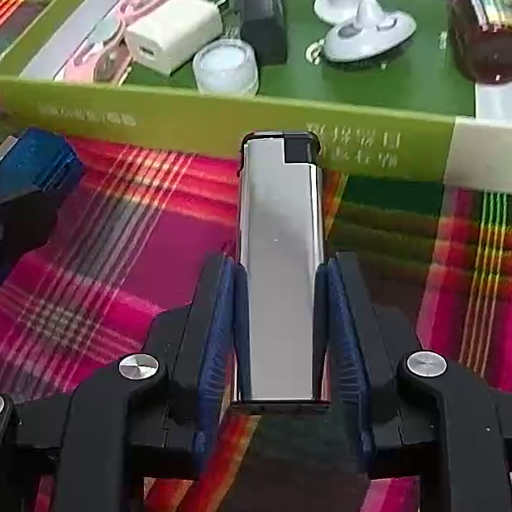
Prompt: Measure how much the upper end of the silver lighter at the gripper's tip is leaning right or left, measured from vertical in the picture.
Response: 0°

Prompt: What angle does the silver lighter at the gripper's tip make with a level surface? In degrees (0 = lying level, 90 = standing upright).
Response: 6°

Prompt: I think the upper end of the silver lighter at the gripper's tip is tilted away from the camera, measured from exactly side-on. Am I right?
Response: yes

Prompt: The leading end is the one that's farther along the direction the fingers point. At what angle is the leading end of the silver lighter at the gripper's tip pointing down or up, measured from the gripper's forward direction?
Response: up by 37°

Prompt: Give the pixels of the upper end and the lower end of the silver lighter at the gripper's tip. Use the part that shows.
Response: (280, 132) and (278, 409)

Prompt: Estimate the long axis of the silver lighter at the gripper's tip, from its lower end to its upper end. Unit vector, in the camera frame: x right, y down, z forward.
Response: (0.03, -0.91, 0.42)

